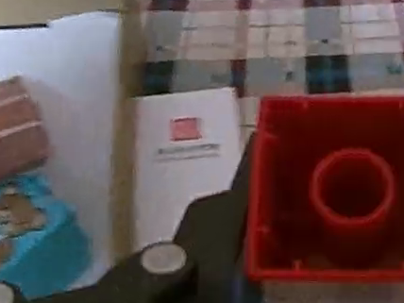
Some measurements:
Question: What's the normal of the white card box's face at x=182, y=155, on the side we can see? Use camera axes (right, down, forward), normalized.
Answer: [-0.13, -0.59, -0.79]

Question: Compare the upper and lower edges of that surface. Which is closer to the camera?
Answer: lower

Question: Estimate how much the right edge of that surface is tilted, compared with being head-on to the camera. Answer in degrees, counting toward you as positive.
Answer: 11

